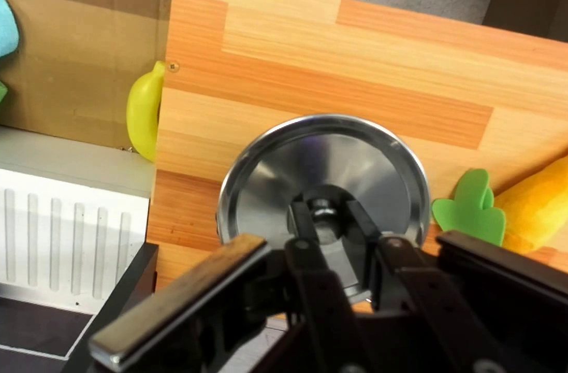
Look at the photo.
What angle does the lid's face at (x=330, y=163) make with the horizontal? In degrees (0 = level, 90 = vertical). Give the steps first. Normal (right, down, forward): x=0.06, y=0.29, z=-0.95
Up: x=-0.01, y=0.33, z=-0.94
Result: 4 deg
